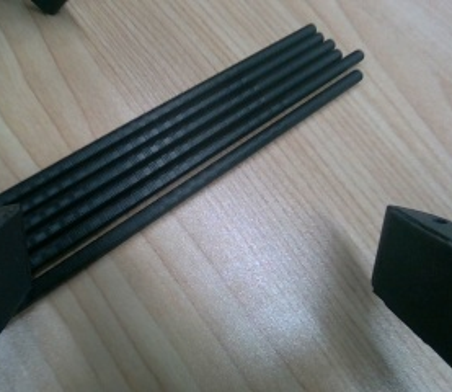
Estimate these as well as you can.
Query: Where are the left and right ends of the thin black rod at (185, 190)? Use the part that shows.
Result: (19, 300) and (361, 73)
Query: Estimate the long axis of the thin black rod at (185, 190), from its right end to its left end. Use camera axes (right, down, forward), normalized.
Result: x=-0.78, y=0.54, z=-0.32
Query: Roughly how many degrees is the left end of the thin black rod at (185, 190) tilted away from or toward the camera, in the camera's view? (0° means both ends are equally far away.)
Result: 18° toward the camera
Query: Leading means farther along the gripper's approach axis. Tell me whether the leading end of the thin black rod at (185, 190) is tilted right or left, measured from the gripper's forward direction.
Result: Right
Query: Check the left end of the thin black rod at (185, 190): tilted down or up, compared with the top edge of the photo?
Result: Down
